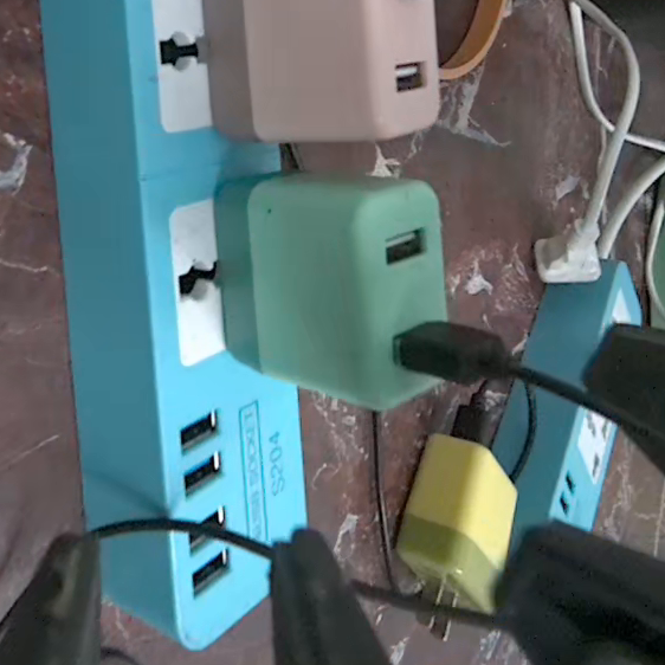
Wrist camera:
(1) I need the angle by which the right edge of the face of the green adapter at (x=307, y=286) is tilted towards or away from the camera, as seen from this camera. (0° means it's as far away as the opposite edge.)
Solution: Towards by 44°
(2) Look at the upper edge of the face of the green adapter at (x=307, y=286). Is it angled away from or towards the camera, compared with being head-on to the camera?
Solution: Towards
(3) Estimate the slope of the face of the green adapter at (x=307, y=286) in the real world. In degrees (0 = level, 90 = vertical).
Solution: 83°
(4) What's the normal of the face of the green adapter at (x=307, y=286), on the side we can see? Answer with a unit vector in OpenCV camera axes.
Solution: x=-0.66, y=0.25, z=-0.71
